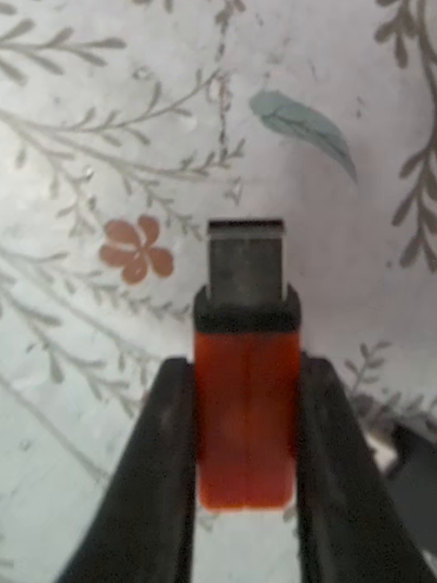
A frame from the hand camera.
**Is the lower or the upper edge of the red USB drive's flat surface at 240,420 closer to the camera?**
upper

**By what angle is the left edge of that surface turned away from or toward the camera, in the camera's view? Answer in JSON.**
{"direction": "toward", "degrees": 5}

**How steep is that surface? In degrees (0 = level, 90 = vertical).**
5°

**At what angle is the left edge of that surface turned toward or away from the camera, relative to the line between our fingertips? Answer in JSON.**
{"direction": "toward", "degrees": 4}

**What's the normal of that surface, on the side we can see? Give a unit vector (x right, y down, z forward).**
(0.03, 0.50, -0.87)

